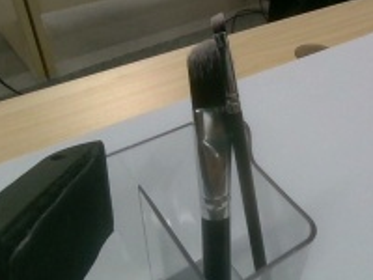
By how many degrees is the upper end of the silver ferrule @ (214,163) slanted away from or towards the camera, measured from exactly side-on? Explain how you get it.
Ends: upper (211,108); lower (217,219)
Axis, lower to upper (right, down, forward): [-0.07, -0.98, -0.19]
Result: 15° towards
